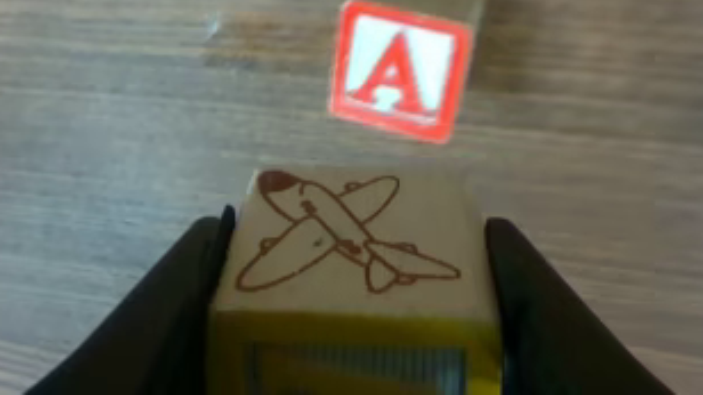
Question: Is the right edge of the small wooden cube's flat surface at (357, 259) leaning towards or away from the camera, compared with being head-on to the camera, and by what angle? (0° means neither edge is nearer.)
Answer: 1° towards the camera

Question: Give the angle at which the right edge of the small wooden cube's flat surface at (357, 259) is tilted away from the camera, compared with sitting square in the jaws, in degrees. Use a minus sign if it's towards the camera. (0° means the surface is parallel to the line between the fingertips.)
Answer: -1

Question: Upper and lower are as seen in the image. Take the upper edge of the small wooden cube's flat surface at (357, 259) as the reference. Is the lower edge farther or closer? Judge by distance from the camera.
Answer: Closer

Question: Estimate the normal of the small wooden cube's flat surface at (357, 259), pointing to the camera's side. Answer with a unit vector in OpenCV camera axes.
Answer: x=-0.02, y=-0.81, z=-0.59

